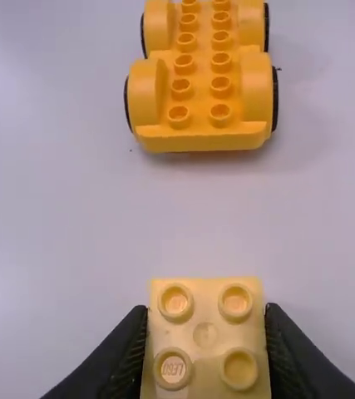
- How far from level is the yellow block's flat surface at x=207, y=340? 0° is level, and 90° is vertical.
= 5 deg.
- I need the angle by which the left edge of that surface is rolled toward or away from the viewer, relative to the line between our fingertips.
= 1 deg away.
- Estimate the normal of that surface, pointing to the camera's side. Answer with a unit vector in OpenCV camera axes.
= [-0.09, -0.47, -0.88]
